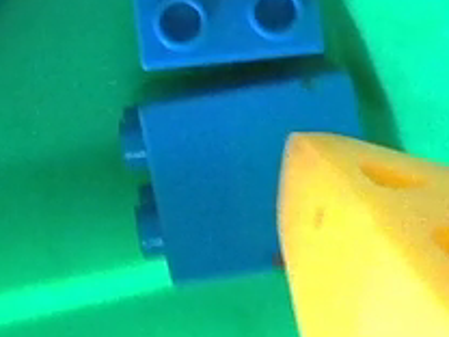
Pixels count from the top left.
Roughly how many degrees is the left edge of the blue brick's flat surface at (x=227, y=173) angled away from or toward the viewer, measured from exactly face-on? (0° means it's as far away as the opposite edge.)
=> 3° toward
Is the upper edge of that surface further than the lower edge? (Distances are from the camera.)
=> no
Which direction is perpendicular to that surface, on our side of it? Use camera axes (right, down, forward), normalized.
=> x=0.05, y=0.25, z=-0.97
